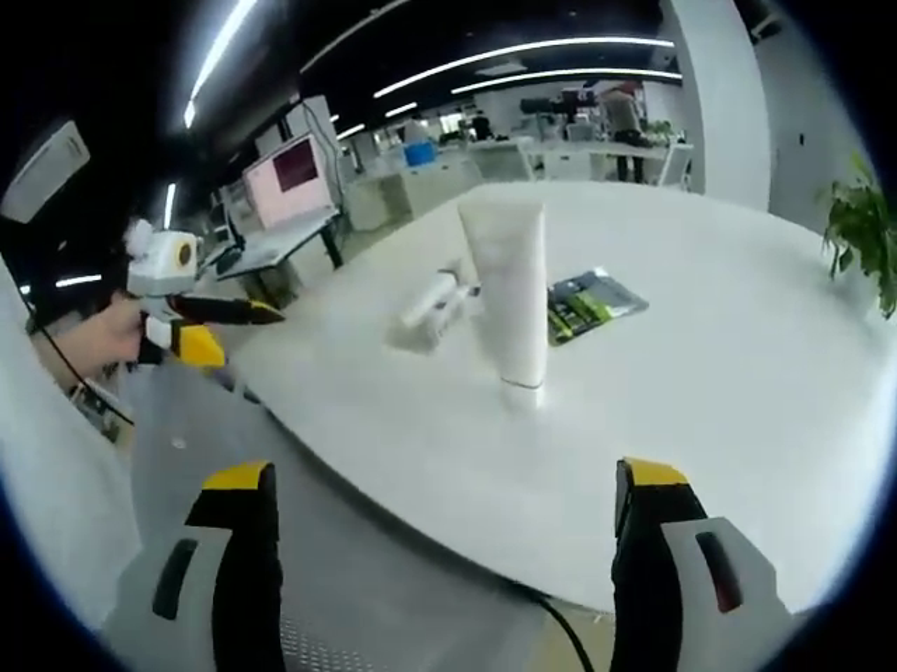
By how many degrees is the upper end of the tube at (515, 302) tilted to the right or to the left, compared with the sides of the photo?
6 degrees left

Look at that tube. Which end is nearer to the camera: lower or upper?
Upper

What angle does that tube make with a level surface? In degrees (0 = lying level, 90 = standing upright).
87 degrees

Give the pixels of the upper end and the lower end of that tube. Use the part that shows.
(500, 197) and (523, 409)

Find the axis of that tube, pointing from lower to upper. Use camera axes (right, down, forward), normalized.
(-0.21, -0.80, -0.56)

